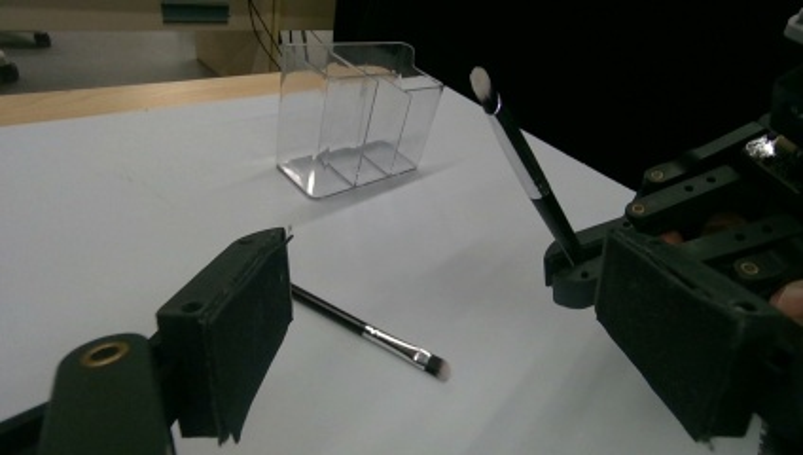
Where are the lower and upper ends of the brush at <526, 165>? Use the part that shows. <578, 263> and <473, 69>
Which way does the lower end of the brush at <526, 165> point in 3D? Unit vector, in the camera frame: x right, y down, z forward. [0.53, 0.50, 0.69]
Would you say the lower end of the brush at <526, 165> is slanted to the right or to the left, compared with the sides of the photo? to the right
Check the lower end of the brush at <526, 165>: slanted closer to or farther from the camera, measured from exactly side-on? farther from the camera
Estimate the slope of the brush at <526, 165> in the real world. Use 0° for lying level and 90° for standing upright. 42°
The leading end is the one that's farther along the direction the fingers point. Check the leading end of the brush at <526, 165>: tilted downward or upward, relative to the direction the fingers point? downward
